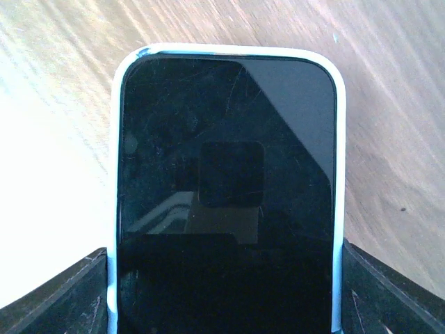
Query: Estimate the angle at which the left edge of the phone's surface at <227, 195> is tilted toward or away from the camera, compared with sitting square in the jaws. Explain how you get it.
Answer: Normal (right, down, forward): [0.04, -0.02, -1.00]
Line between the fingertips: [1.00, -0.01, -0.01]
Result: Toward by 3°
